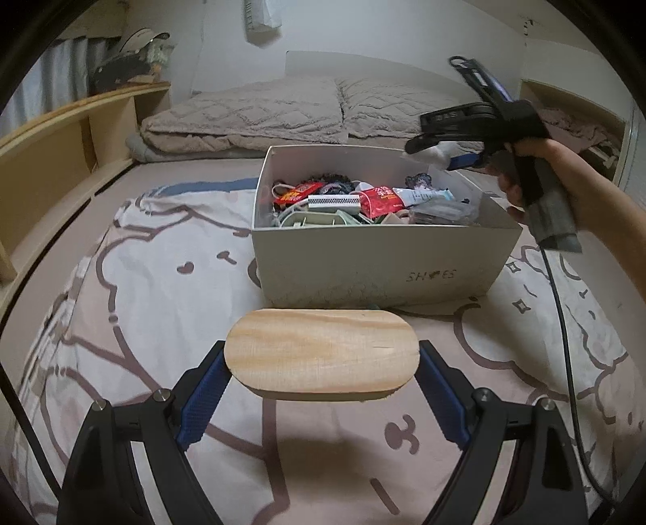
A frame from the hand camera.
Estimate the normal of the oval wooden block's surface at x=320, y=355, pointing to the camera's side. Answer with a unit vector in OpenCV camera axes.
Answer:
[0.00, -0.64, -0.77]
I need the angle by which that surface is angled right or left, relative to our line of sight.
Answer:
0 degrees
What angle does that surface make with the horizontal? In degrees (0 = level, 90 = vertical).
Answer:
11 degrees
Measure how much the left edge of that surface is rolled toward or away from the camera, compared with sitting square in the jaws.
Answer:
away by 1 degree
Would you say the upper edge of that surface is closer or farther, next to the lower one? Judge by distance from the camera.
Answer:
farther
